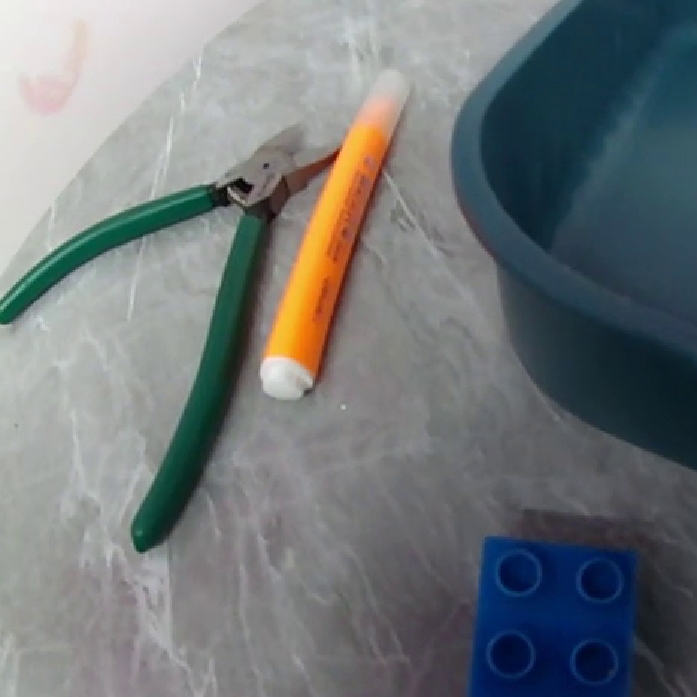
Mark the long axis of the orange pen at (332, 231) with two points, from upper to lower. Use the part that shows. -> (397, 71) and (283, 400)
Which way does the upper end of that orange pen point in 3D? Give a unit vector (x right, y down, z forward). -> x=0.19, y=-0.85, z=0.50
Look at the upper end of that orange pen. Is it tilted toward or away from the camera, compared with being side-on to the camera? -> Away
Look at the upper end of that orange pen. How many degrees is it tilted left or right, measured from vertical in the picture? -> Right by 19°
